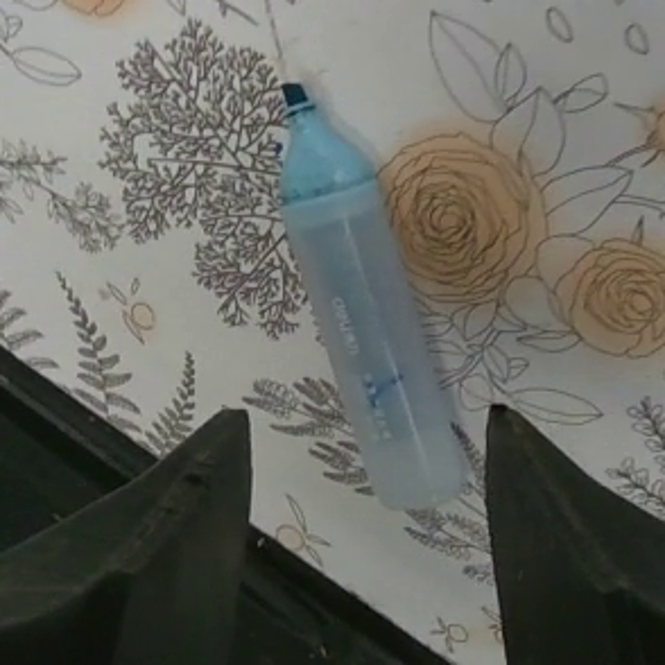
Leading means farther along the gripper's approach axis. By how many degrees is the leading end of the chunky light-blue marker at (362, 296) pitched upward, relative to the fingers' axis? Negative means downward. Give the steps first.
Ends: upper (300, 80); lower (425, 509)
Axis, lower to upper (right, down, forward): [-0.28, -0.92, -0.27]
Fingers: [0.04, -0.78, 0.63]
Result: 56

